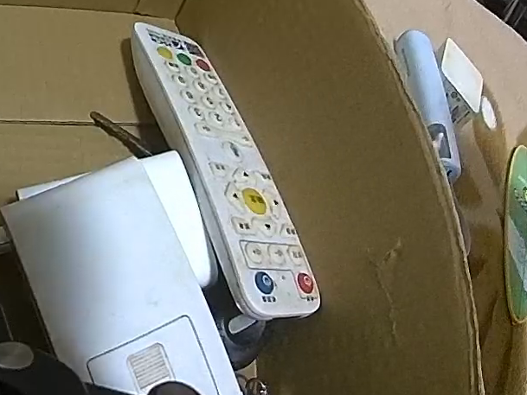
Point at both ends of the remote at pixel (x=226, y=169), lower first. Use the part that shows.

(x=287, y=327) and (x=146, y=19)

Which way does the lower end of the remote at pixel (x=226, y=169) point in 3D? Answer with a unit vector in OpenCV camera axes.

(0.42, 0.80, -0.43)

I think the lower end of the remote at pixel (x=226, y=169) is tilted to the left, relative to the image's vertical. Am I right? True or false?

false

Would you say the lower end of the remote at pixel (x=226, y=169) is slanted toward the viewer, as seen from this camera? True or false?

true

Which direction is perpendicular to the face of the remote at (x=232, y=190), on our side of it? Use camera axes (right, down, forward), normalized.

(0.59, -0.59, -0.55)

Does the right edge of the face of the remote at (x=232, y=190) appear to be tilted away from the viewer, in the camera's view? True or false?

true

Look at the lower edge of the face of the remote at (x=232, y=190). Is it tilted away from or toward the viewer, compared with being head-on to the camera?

toward the viewer

